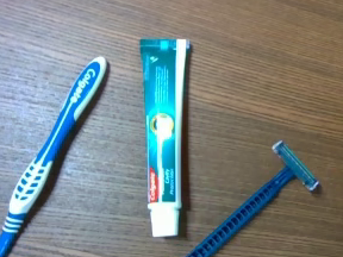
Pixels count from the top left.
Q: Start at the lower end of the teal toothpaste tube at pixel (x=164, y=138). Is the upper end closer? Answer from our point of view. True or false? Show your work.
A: Ends: upper (x=166, y=37); lower (x=163, y=236)
Axis, lower to upper (right, down, forward): [0.03, -0.95, 0.31]
Result: False.
